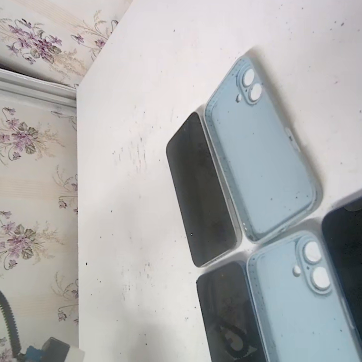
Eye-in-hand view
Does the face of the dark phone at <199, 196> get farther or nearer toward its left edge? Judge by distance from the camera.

Farther.

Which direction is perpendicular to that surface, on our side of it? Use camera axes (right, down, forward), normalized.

[-0.80, -0.08, -0.59]

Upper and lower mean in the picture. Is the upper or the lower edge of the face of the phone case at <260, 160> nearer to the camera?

The lower edge.

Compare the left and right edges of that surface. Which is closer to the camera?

The right edge.

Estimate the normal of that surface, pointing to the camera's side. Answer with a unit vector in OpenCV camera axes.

[-0.82, -0.10, -0.57]

